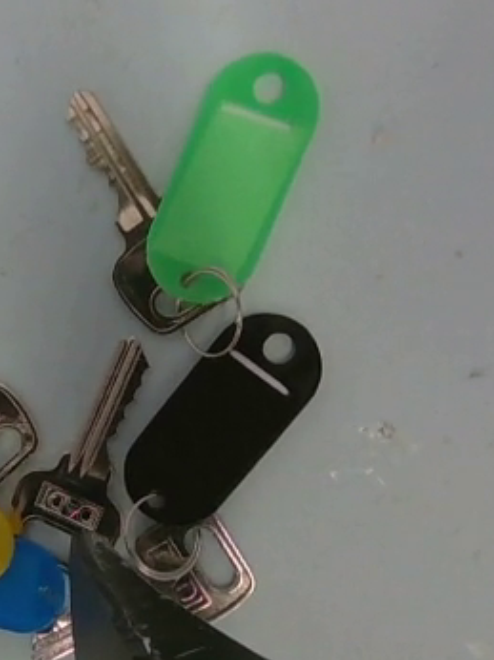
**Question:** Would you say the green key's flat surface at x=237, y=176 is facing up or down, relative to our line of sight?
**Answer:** up

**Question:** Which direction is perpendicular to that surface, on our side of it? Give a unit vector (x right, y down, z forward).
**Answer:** x=0.04, y=-0.07, z=-1.00

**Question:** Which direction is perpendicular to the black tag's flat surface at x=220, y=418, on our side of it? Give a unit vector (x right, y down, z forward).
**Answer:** x=0.04, y=-0.11, z=-0.99

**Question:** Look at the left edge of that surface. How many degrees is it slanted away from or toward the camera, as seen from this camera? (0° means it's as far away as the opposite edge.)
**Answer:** 0°

